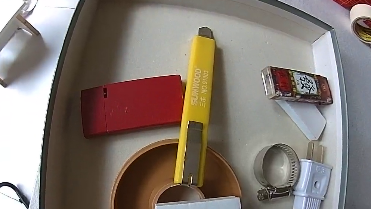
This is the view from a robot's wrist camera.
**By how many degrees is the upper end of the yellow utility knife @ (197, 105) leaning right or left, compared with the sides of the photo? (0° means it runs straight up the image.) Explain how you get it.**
Ends: upper (207, 27); lower (187, 184)
Result: Right by 7°.

